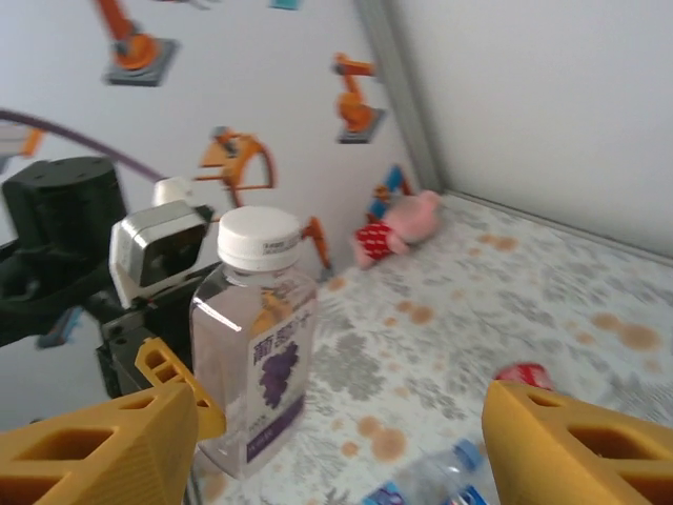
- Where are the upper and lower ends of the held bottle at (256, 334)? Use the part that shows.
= (257, 206) and (255, 477)
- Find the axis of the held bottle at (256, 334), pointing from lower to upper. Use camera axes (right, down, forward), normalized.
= (0.08, -0.93, -0.35)
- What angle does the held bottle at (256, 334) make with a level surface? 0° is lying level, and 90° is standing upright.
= 58 deg
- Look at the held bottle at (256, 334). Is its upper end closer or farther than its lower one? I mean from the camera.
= closer
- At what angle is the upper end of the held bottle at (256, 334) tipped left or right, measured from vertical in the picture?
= 0 deg
